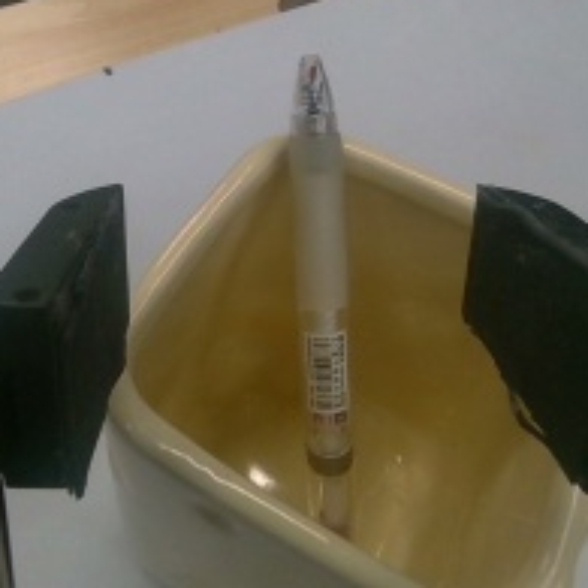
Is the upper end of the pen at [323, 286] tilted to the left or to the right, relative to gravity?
left
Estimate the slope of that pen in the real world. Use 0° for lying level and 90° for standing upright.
53°
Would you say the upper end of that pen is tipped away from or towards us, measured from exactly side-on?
towards
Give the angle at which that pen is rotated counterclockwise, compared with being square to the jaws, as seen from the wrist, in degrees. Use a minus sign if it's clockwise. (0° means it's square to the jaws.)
5
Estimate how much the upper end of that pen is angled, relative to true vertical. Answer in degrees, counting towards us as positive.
-31
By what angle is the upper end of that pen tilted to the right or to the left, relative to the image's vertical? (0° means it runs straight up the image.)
3° left
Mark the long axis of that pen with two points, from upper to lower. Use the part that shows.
[311, 55] and [334, 532]
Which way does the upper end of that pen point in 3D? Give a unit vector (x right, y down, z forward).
(-0.05, -0.93, -0.37)
